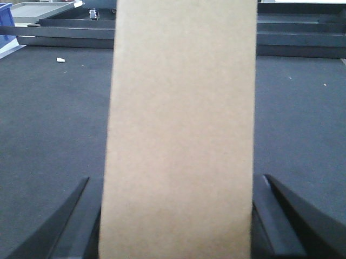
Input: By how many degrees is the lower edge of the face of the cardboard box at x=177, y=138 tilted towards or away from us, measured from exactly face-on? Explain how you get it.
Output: Normal (right, down, forward): x=0.00, y=-0.06, z=-1.00
Result: Towards us by 1 degree.
